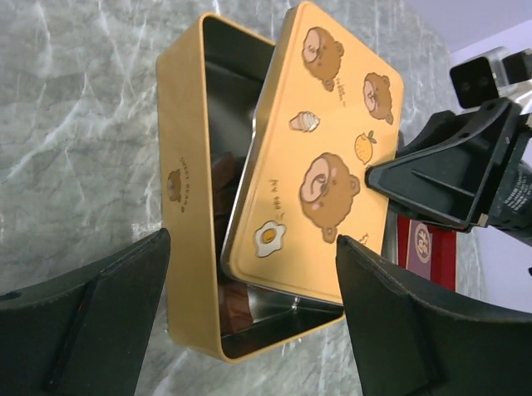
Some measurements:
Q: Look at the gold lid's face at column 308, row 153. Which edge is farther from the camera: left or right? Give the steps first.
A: Normal (right, down, forward): [0.56, -0.06, -0.83]
Result: The right edge.
